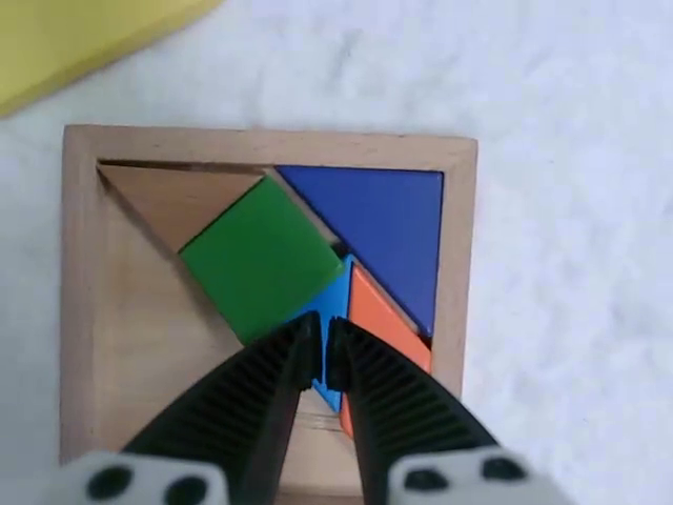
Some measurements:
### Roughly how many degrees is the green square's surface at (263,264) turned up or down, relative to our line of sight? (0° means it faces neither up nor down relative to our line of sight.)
Down by 2 degrees

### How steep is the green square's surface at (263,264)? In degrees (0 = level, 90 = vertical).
5 degrees

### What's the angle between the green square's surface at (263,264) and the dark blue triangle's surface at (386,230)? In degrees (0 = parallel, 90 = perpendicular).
5 degrees

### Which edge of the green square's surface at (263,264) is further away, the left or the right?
The left edge

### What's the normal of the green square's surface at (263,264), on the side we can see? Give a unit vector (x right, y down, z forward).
(-0.12, 0.01, -0.99)

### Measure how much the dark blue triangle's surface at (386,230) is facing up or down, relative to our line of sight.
Down by 1 degree

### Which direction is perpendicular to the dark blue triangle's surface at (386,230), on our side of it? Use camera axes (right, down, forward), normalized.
(-0.06, 0.07, -1.00)

